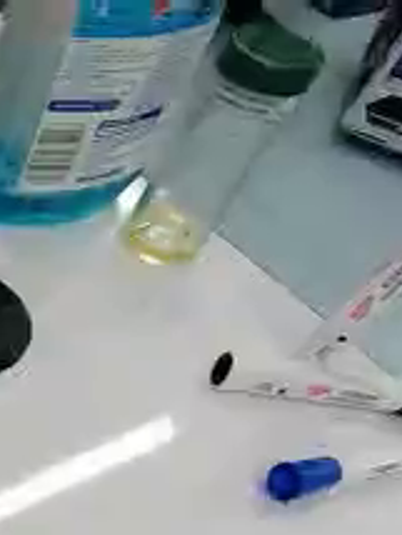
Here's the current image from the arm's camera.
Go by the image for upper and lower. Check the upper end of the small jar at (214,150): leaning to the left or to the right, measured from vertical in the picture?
right
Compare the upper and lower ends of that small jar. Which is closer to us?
upper
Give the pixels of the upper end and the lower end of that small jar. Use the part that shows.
(287,24) and (147,260)
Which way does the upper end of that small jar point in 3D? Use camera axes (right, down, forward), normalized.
[0.41, -0.71, -0.57]
